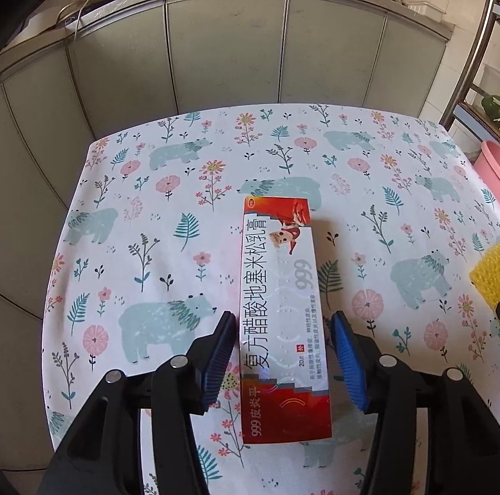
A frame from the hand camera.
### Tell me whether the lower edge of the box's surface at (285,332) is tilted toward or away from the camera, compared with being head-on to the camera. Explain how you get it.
Normal (right, down, forward): x=-0.02, y=-0.54, z=-0.84
Result: Toward

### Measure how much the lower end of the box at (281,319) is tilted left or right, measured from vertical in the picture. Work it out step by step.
Ends: lower (292,442); upper (272,195)
Result: Right by 5 degrees

